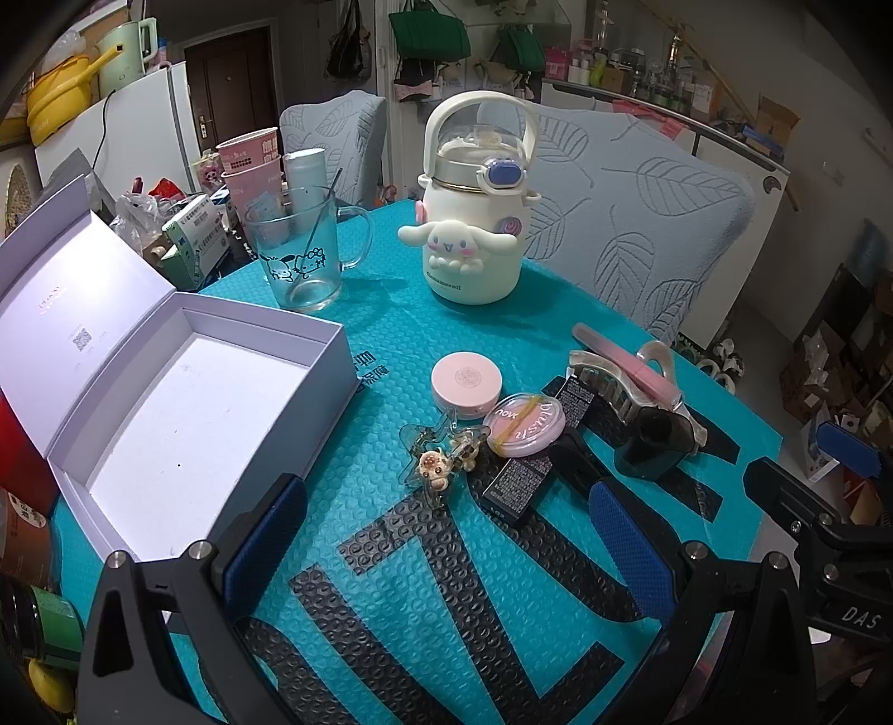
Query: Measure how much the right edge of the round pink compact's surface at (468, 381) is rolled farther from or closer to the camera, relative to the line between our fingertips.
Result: 1 degree farther
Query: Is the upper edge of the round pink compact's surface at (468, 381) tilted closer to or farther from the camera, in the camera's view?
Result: farther
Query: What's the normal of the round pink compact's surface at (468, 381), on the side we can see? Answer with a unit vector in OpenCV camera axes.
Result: [0.03, -0.66, -0.75]
